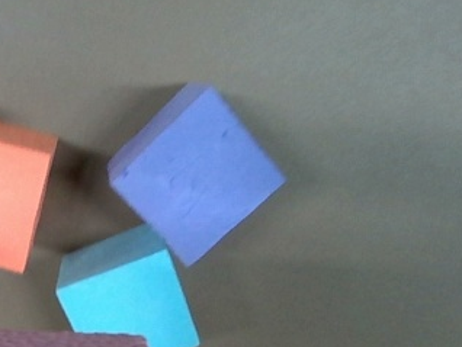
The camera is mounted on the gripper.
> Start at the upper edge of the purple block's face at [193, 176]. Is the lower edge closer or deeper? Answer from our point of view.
Deeper.
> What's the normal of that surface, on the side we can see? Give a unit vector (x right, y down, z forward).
x=0.22, y=0.18, z=-0.96
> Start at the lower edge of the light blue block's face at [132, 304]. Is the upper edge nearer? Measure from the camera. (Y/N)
Y
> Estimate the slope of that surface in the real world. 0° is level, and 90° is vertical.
0 degrees.
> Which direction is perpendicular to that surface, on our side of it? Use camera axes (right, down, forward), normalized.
x=0.20, y=0.18, z=-0.96
